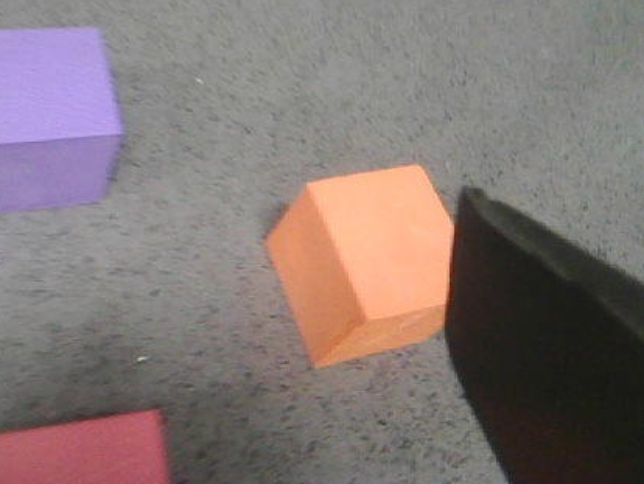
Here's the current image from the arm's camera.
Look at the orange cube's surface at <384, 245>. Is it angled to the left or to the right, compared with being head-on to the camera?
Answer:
right
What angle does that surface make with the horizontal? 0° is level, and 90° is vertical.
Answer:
0 deg
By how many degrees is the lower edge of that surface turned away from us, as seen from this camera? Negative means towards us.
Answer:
-30
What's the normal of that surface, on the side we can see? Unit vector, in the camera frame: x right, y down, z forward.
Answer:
x=0.36, y=-0.46, z=-0.81
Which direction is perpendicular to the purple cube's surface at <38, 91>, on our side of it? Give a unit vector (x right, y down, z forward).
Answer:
x=0.34, y=-0.46, z=-0.82
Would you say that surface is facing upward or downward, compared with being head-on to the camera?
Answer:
up
